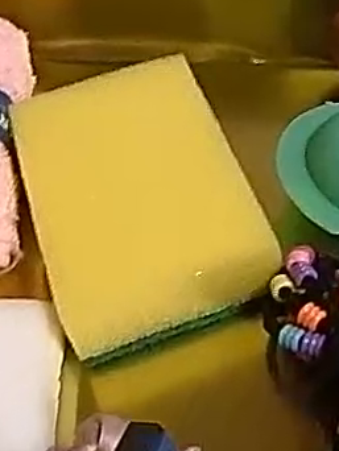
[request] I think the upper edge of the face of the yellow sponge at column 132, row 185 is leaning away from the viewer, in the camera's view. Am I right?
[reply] Yes
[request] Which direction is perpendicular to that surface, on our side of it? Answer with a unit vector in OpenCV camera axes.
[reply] [-0.10, -0.60, -0.79]
